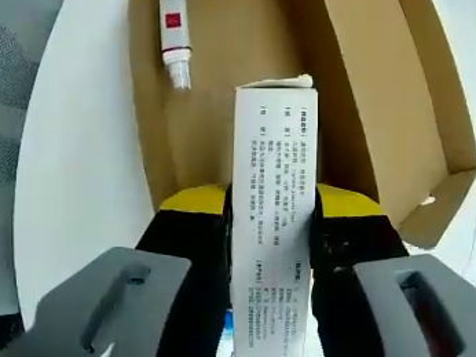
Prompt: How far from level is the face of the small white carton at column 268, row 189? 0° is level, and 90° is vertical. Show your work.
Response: Normal (right, down, forward): (-0.08, 0.14, -0.99)
Up: (0.02, 0.09, -1.00)
Result: 7 deg

